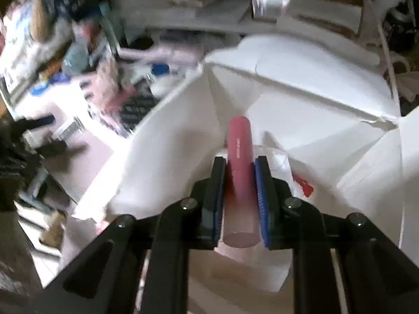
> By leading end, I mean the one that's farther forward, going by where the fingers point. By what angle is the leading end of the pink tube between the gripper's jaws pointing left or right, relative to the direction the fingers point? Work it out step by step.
Ends: upper column 240, row 116; lower column 241, row 247
Axis, lower to upper (right, down, forward): (0.09, -0.82, 0.57)
Fingers: (0.13, -0.47, 0.87)
Result: 1° left
